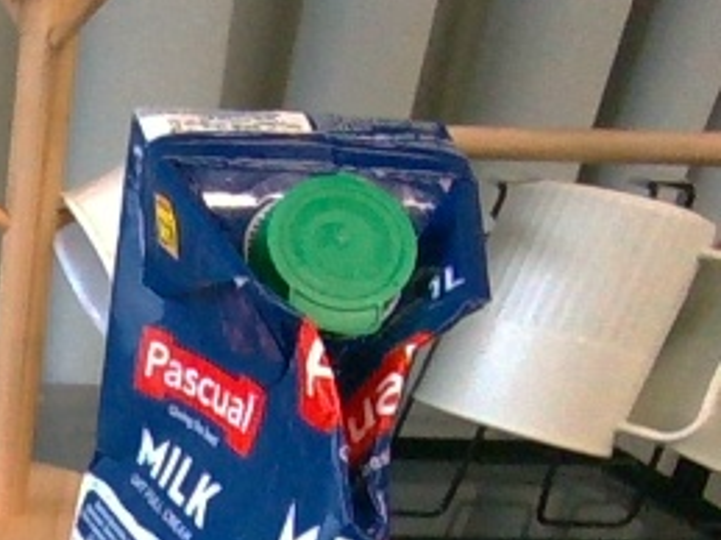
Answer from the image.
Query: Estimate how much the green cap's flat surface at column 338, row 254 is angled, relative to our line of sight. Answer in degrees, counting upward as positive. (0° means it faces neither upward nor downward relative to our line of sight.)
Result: 29
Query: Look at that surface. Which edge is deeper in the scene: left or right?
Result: The right edge
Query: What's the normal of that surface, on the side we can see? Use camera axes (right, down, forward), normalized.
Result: [0.32, -0.45, -0.83]
